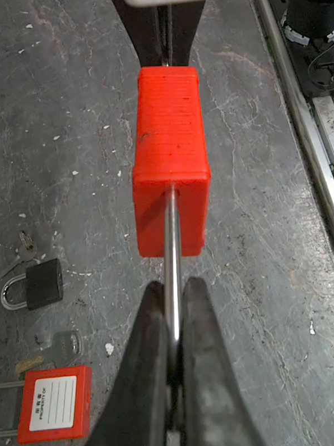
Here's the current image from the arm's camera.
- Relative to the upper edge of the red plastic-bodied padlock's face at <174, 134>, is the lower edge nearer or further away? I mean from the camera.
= Nearer.
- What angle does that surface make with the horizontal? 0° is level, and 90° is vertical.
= 14 degrees.
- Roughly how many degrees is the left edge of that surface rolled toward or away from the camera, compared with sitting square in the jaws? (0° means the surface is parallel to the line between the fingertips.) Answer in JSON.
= {"direction": "away", "degrees": 1}
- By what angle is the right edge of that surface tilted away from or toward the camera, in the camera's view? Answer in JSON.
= {"direction": "toward", "degrees": 2}
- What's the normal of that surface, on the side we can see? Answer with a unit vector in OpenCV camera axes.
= [-0.04, -0.57, -0.82]
